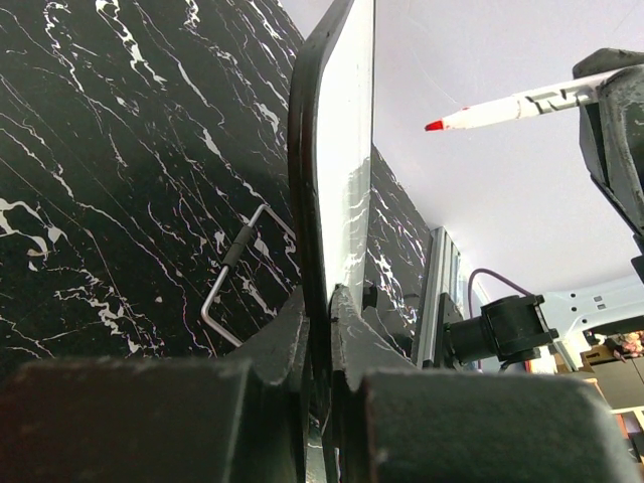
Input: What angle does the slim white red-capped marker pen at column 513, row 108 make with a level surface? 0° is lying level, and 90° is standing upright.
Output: 59 degrees
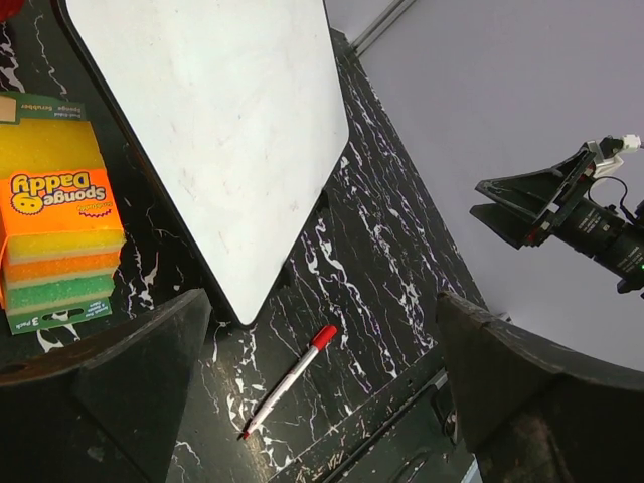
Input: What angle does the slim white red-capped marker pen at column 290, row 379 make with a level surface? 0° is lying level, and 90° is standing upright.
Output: 3 degrees
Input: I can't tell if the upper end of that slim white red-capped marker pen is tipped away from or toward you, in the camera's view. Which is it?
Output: away from me
